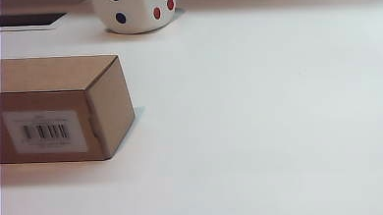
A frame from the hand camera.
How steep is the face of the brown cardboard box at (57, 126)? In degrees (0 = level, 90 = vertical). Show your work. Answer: Normal (right, down, forward): [-0.25, 0.50, -0.83]
Up: [-0.18, -0.84, -0.51]
Result: 87 deg
